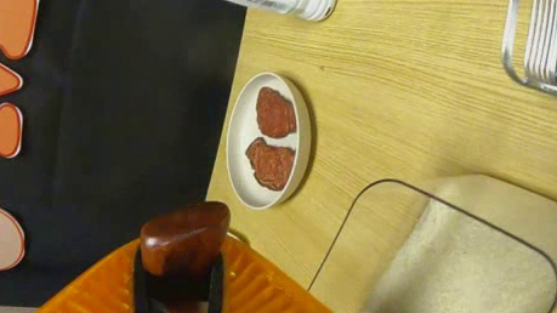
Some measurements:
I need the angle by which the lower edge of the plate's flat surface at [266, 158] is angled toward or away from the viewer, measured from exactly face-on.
Toward by 2 deg.

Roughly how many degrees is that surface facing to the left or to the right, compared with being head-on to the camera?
Left by 61 deg.

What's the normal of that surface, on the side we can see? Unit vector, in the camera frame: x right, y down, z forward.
(-0.86, -0.02, -0.50)

